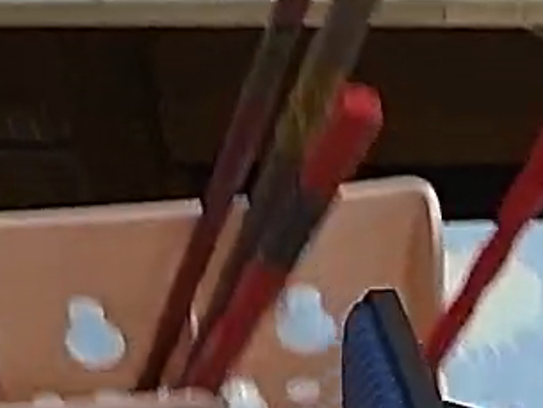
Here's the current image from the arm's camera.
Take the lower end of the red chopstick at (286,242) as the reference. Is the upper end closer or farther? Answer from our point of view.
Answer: Closer.
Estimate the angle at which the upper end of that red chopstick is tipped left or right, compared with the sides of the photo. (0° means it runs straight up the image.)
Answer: Right by 31 degrees.
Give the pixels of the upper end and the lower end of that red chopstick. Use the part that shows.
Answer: (373,90) and (195,392)
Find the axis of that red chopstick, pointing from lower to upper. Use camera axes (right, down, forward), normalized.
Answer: [0.38, -0.69, -0.62]
